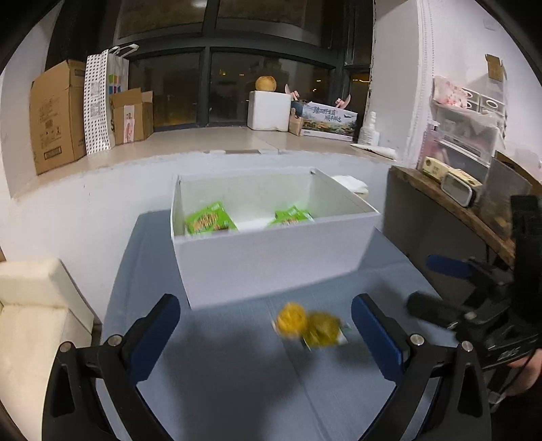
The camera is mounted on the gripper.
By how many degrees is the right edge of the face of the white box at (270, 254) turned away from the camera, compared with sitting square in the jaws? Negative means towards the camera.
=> 20
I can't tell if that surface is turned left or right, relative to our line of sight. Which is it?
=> right
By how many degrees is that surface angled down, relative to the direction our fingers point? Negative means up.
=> 23
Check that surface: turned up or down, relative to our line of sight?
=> down
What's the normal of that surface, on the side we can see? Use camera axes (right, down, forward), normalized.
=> (0.35, 0.54, -0.77)
